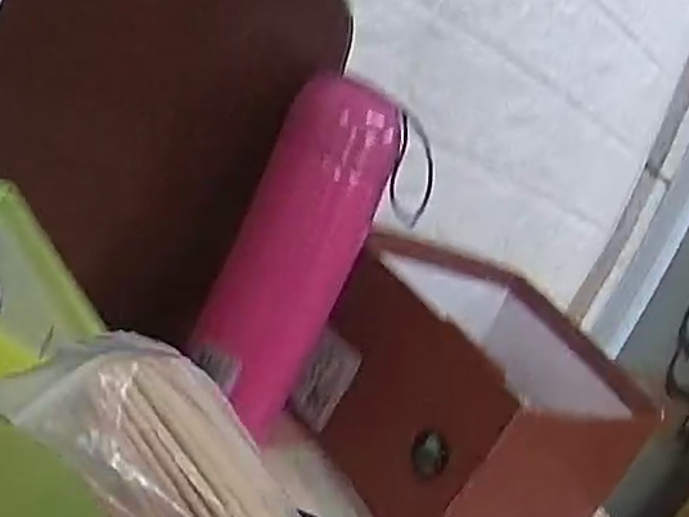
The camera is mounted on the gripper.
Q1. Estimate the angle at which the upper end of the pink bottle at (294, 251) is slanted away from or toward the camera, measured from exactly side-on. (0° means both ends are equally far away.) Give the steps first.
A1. Ends: upper (360, 81); lower (216, 416)
Axis, lower to upper (right, down, forward): [0.43, -0.90, -0.06]
Result: 4 degrees toward.

